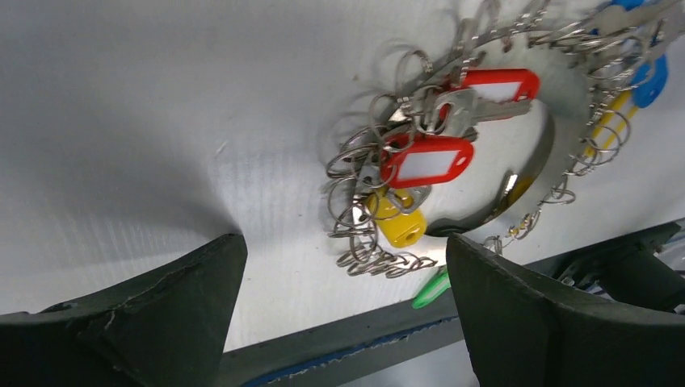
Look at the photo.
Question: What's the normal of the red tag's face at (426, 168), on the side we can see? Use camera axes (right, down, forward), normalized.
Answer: x=0.37, y=0.63, z=-0.68

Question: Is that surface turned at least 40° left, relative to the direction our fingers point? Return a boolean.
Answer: False

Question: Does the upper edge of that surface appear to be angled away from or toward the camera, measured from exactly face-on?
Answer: Toward the camera

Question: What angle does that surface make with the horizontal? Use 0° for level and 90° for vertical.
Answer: 1°

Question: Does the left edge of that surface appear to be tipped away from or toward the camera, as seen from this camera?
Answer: Toward the camera

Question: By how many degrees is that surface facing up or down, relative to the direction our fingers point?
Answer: Up by 6°

